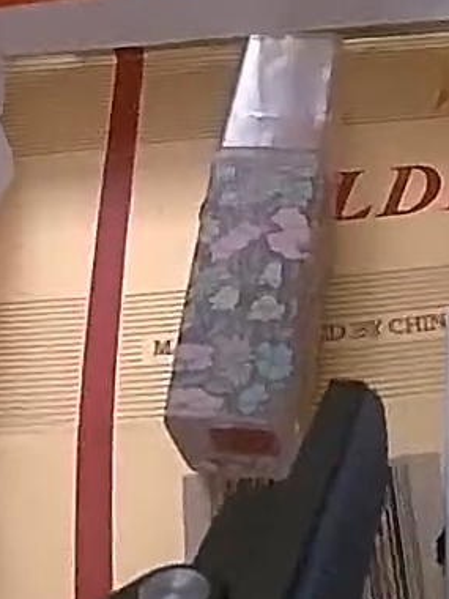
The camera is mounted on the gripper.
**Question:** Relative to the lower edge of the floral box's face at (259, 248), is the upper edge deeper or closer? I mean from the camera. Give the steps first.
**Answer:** Normal (right, down, forward): [-0.18, -0.56, -0.81]
Result: deeper

